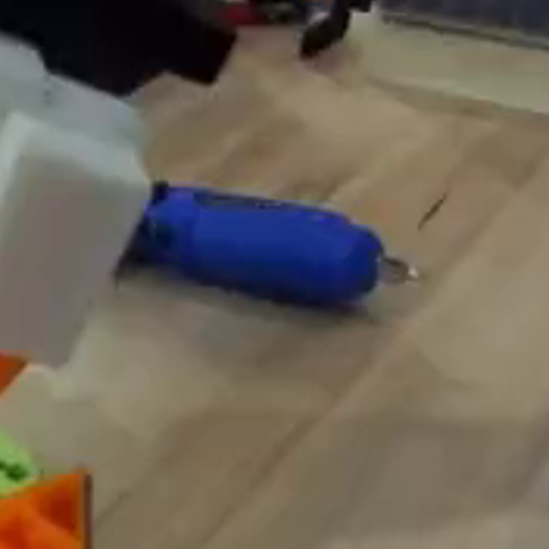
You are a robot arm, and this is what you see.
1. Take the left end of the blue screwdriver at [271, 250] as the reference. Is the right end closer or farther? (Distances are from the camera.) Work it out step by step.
Ends: right [412, 278]; left [134, 224]
Axis, left to right (right, down, forward): [0.96, 0.20, -0.20]
Result: closer
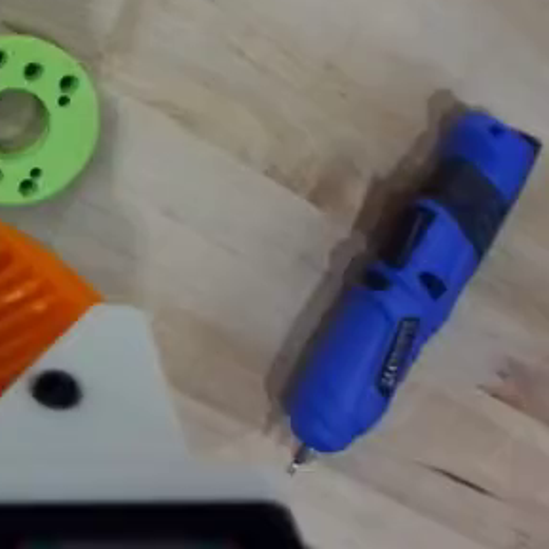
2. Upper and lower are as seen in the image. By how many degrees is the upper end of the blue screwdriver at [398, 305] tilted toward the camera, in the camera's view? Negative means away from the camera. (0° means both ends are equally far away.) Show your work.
Ends: upper [517, 123]; lower [289, 472]
Axis, lower to upper (right, down, forward): [0.48, -0.87, -0.12]
Result: 5
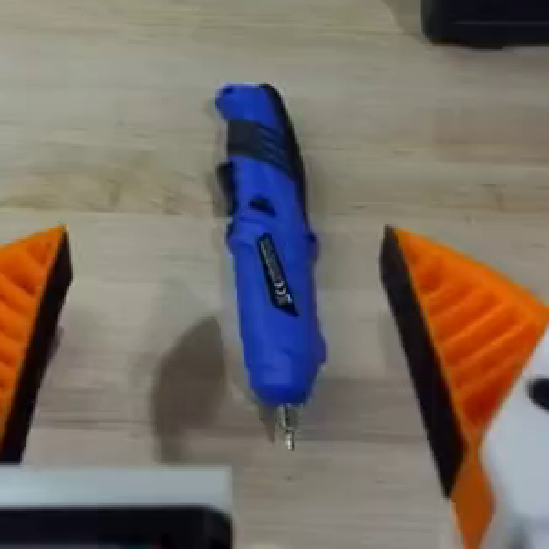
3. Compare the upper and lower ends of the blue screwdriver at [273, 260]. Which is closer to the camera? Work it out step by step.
Ends: upper [255, 81]; lower [291, 447]
Axis, lower to upper (right, down, forward): [-0.09, -0.96, 0.26]
Result: the lower end
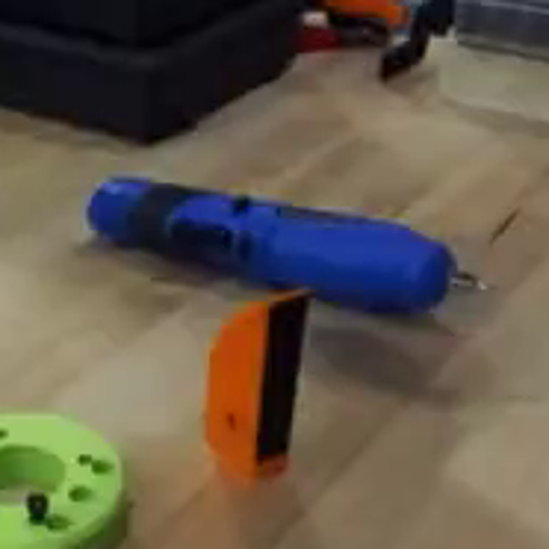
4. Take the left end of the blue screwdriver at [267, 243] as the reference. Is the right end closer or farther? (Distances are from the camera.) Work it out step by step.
Ends: right [449, 285]; left [90, 201]
Axis, left to right (right, down, forward): [0.91, 0.23, -0.33]
Result: closer
